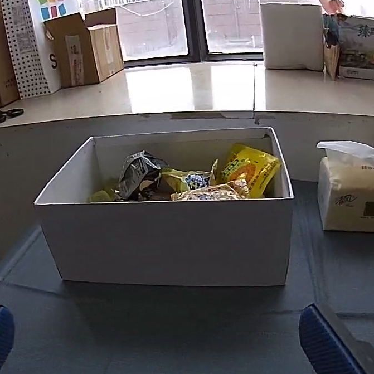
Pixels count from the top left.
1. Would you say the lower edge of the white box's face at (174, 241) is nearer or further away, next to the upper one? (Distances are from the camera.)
further away
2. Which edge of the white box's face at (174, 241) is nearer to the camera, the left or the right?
the right edge
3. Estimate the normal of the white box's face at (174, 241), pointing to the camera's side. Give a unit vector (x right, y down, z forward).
x=-0.10, y=0.50, z=-0.86
